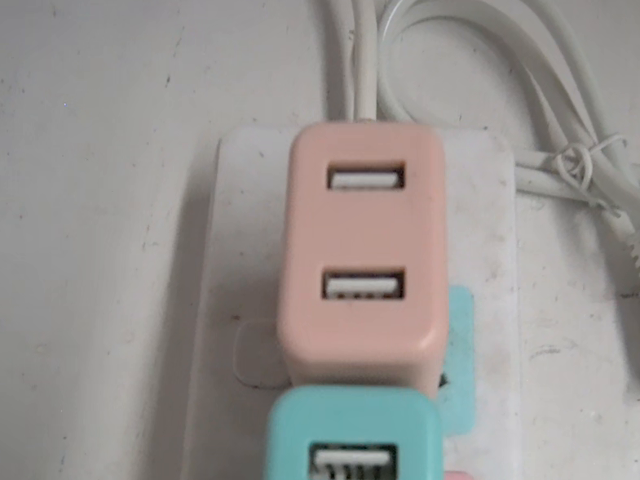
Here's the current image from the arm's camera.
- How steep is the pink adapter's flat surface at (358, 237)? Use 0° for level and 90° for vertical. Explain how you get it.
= Normal (right, down, forward): [-0.11, -0.55, -0.83]
Up: [-0.10, -0.51, -0.85]
Result: 3 deg.
